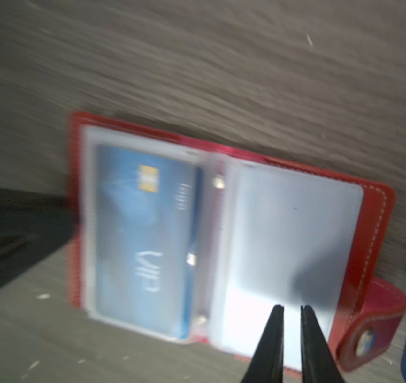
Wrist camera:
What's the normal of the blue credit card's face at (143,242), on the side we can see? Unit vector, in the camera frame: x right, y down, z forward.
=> [-0.52, 0.18, -0.84]
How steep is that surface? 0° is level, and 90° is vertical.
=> 1 deg
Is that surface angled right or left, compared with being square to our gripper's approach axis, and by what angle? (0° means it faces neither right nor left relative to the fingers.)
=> left by 9 deg
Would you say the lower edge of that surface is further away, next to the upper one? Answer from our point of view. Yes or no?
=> yes
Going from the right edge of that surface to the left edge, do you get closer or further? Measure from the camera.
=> further
